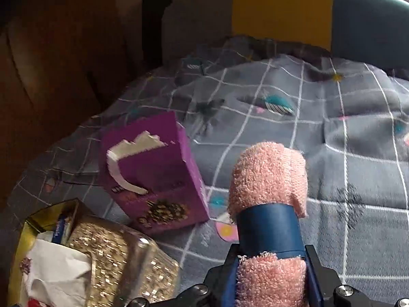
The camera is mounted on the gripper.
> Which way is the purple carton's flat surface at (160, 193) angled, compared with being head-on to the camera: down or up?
down
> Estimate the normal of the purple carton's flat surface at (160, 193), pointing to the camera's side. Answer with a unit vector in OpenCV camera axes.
[0.11, 0.64, -0.76]
